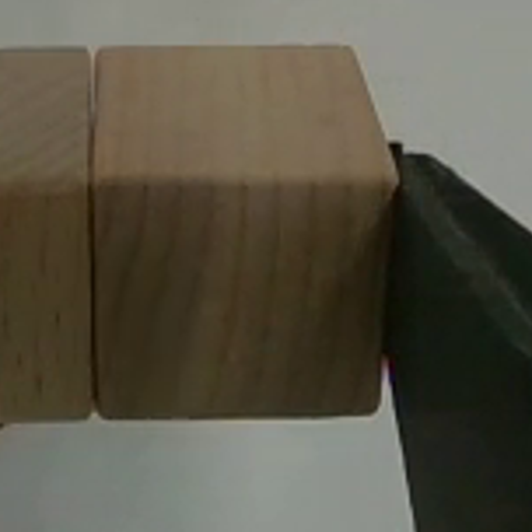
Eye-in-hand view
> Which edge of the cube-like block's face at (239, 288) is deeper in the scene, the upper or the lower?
Lower
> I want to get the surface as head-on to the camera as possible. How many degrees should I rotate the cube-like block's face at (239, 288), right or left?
Turn it 4° left
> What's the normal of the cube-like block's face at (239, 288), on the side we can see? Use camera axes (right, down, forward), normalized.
[0.08, 0.56, -0.82]
